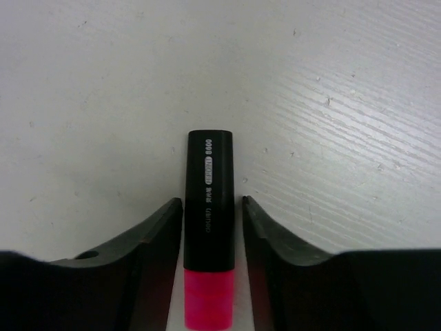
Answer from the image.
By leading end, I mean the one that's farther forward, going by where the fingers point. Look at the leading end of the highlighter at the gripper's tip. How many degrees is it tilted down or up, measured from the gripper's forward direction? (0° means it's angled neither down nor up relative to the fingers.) up by 36 degrees
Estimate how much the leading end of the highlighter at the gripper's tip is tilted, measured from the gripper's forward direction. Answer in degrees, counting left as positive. 0
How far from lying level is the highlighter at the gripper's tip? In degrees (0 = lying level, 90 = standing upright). 5 degrees
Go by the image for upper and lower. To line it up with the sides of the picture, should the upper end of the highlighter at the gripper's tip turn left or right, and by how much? 0 degrees
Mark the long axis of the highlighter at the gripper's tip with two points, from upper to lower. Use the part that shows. column 208, row 130 and column 209, row 330
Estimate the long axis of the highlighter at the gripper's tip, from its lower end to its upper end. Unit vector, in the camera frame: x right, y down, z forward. x=0.00, y=-1.00, z=0.08
